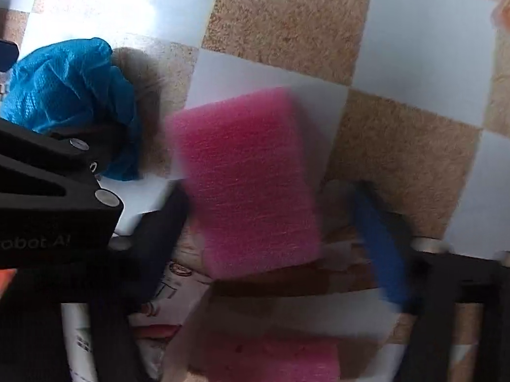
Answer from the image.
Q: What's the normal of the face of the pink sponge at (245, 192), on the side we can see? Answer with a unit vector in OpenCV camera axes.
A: [-0.07, 0.26, -0.96]
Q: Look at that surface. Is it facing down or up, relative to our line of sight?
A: down
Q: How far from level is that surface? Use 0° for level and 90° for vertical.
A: 6 deg
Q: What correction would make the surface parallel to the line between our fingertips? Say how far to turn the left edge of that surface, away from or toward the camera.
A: turn it toward the camera by 1 deg
